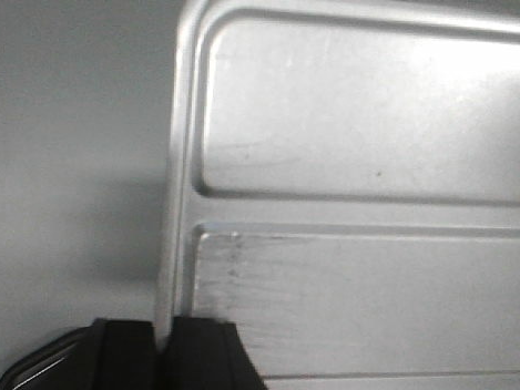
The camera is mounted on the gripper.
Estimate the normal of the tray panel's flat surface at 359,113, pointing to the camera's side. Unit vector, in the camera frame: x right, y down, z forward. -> (0.33, 0.13, -0.94)
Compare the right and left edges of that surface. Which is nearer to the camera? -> The left edge
